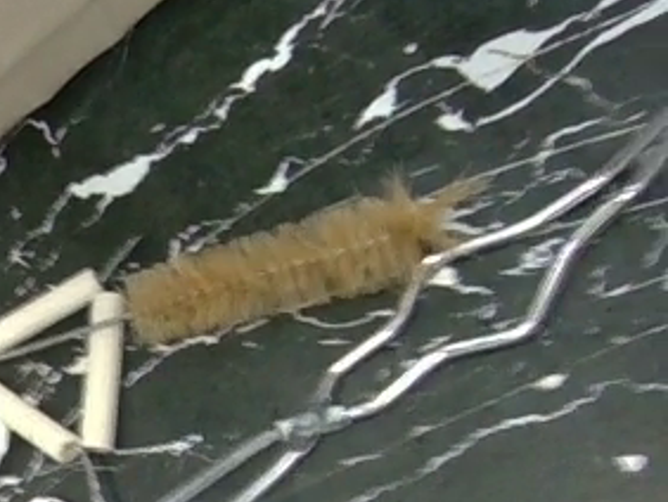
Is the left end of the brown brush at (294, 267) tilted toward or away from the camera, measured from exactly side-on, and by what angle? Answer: Away from the camera by 6°
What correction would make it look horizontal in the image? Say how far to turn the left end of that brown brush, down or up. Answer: Turn it up by 18°
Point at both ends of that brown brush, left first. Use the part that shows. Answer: (130, 320) and (486, 204)
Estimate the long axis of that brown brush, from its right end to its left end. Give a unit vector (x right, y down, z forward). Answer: [-0.95, 0.32, 0.08]
